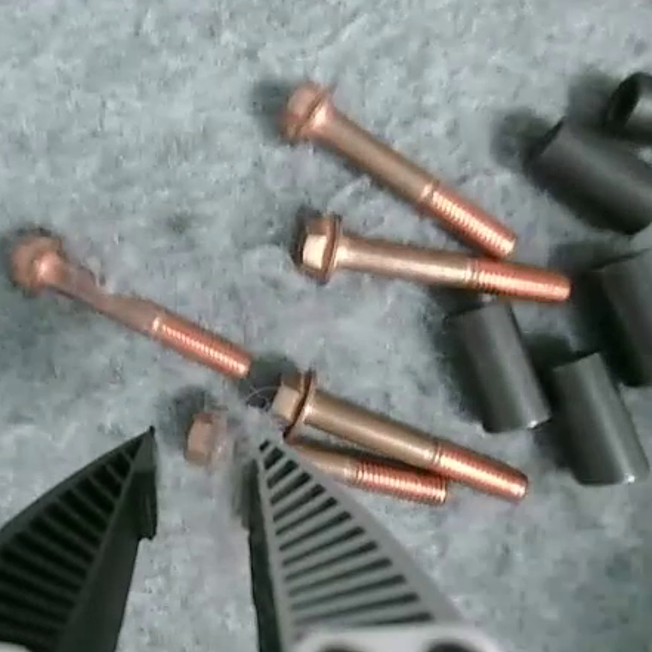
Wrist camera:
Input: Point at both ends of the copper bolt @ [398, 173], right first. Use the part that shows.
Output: [512, 250] and [288, 99]
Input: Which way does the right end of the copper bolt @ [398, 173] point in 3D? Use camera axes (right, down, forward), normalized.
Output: [0.81, 0.57, 0.14]
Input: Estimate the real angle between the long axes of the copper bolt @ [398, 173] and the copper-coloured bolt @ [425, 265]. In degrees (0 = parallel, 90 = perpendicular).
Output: 24°
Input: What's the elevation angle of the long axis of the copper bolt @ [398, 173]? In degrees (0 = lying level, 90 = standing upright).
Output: 3°
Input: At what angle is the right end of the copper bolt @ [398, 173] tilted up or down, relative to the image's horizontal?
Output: down by 34°
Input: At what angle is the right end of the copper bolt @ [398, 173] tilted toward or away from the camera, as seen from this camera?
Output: away by 5°
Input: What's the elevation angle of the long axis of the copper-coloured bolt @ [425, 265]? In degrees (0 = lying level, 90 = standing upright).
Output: 3°
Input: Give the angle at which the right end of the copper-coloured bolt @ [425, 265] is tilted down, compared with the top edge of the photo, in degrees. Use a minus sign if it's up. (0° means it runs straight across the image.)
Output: 10
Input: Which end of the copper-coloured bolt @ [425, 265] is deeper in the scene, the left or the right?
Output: right
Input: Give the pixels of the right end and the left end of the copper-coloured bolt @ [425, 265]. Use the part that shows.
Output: [569, 291] and [298, 242]
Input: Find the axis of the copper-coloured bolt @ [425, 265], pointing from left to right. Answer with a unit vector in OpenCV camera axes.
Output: [0.97, 0.19, 0.18]
